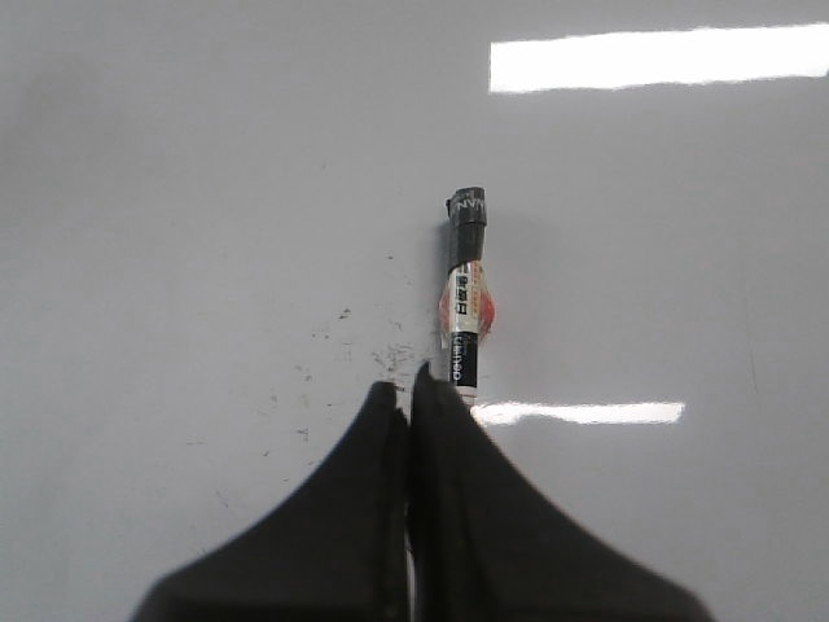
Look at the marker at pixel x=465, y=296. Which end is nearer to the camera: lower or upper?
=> Lower.
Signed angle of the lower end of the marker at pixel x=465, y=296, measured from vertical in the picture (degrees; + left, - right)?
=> 2
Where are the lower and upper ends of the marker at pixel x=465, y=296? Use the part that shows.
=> x=461, y=405 and x=469, y=187
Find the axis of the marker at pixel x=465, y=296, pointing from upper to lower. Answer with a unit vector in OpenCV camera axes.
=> x=-0.05, y=0.97, z=-0.22
